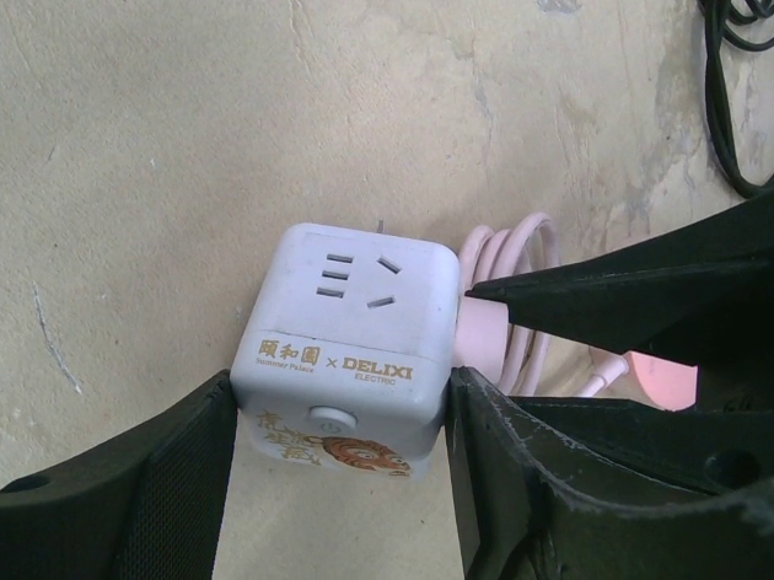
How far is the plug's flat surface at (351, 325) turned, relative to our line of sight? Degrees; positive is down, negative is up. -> -33
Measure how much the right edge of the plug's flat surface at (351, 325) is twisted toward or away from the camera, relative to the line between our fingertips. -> 1 degree away from the camera
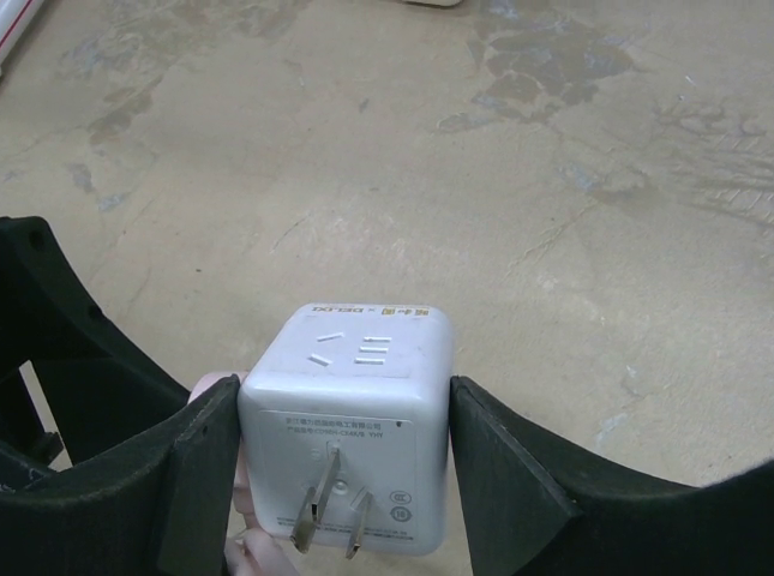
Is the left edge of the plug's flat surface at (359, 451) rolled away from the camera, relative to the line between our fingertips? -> yes
